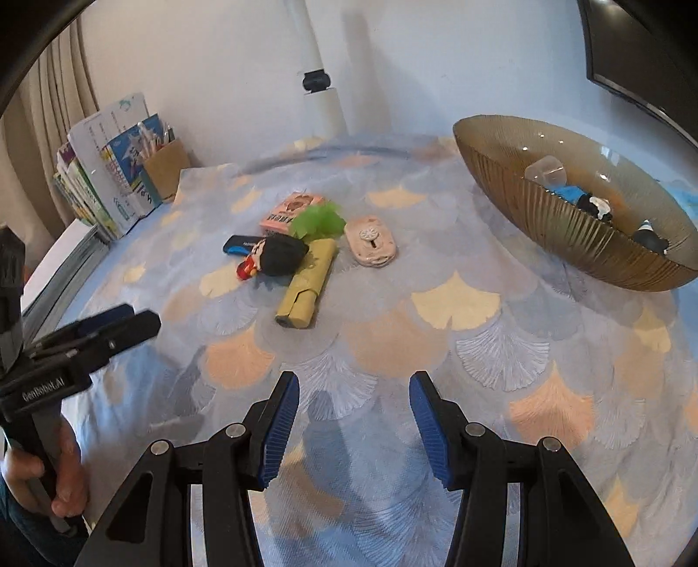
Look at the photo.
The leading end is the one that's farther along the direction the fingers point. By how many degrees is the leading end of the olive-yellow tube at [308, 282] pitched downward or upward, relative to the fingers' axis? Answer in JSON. {"direction": "up", "degrees": 39}
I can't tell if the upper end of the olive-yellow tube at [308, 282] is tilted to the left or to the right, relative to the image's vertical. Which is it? right
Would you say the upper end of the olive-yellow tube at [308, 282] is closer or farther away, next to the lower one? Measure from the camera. farther away
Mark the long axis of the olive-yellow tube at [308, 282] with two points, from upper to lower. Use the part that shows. [328, 236] and [289, 329]
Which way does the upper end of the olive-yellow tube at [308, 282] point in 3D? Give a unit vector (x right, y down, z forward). (0.22, -0.74, 0.64)
